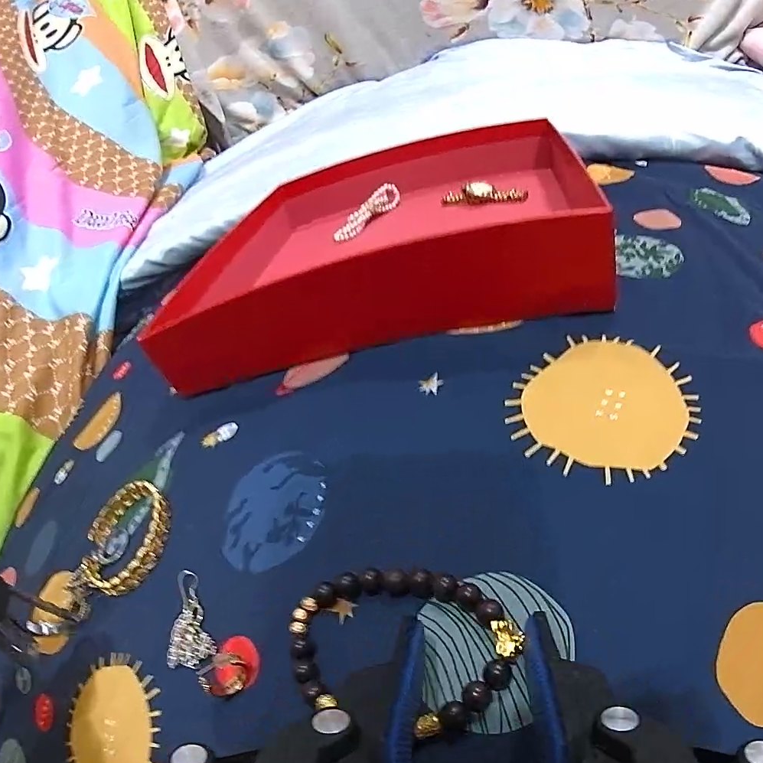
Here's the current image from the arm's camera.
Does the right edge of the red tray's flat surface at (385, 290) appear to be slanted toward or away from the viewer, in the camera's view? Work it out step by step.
Normal (right, down, forward): x=-0.13, y=0.68, z=-0.72
Result: Toward the viewer.
